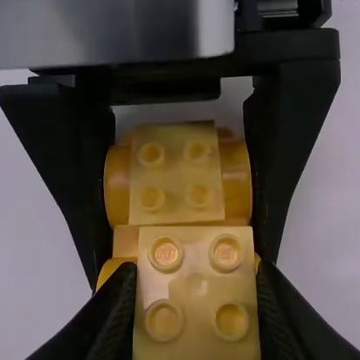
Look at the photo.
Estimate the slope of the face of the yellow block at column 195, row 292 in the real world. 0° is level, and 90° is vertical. 4°.
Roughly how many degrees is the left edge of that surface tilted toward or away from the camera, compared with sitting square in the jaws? 2° toward.
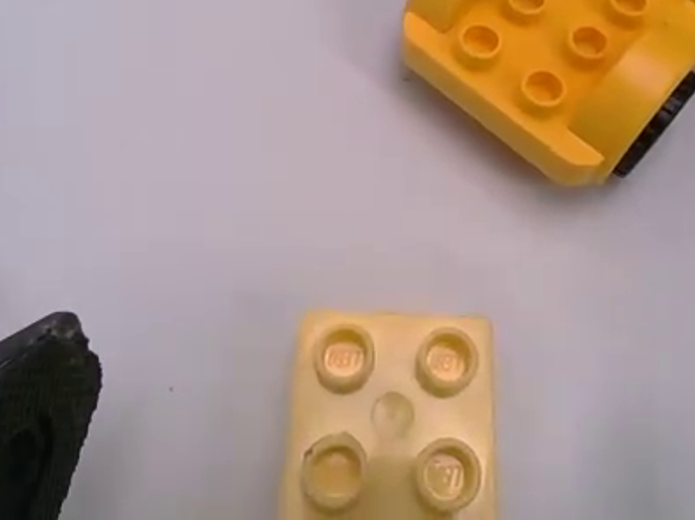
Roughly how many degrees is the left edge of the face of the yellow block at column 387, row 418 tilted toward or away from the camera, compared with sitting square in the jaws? 6° toward.
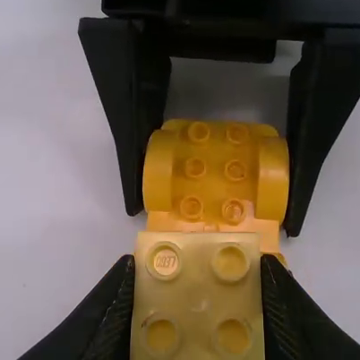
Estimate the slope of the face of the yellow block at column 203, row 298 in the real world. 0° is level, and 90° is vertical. 8°.
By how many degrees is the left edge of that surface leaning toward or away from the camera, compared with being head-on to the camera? 0°.
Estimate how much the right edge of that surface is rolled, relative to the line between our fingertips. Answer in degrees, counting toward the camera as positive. 2
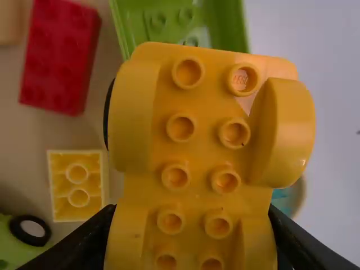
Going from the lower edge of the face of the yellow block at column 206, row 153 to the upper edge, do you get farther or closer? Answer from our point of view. Closer.
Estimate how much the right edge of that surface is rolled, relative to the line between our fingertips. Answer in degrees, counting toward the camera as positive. -1
